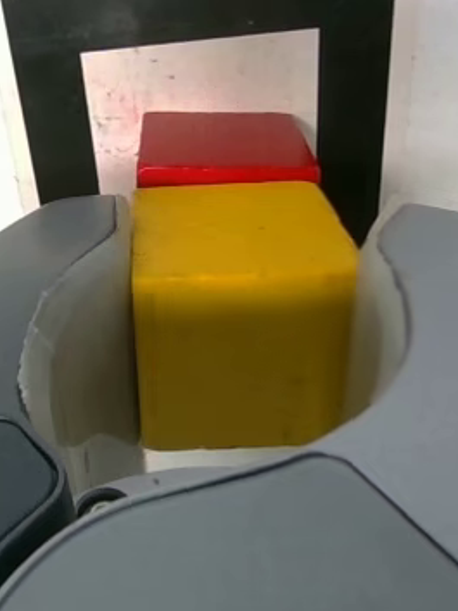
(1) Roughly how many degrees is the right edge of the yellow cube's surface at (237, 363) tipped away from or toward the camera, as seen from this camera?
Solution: away by 6 deg
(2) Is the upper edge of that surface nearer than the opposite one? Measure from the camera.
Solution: yep
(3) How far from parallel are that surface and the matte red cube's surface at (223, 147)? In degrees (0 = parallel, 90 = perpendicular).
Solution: 84 deg
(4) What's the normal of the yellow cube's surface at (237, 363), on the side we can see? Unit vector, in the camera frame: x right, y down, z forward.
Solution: [0.08, 0.47, -0.88]
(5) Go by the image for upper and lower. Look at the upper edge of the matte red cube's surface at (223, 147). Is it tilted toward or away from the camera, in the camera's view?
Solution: away
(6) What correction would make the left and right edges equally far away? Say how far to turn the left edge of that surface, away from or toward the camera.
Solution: turn it away from the camera by 6 deg
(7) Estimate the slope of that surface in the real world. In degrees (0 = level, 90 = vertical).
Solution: 89 deg
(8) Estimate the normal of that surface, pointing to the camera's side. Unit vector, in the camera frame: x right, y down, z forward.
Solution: [0.06, -0.83, -0.56]
